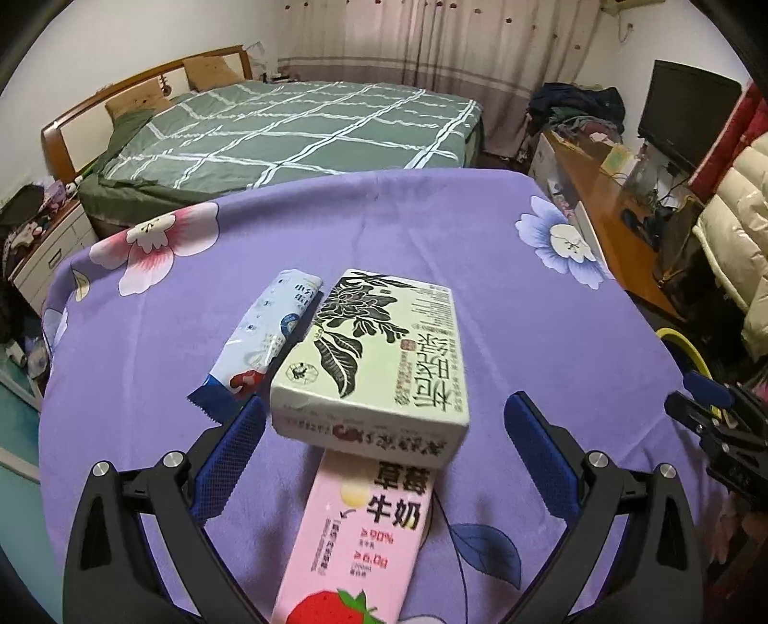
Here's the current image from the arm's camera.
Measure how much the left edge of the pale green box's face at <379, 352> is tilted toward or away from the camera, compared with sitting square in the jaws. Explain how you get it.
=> Normal (right, down, forward): [0.13, -0.86, -0.50]
Line between the fingertips: [1.00, 0.01, 0.03]
Result: toward by 7 degrees
